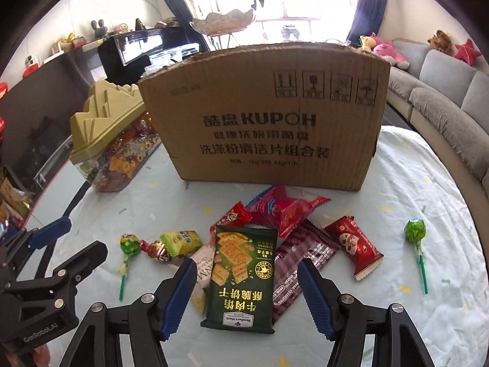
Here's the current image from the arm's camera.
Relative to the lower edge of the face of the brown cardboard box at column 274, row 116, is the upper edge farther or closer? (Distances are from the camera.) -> closer
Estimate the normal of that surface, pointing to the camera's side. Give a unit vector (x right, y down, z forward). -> x=-0.24, y=0.73, z=-0.64
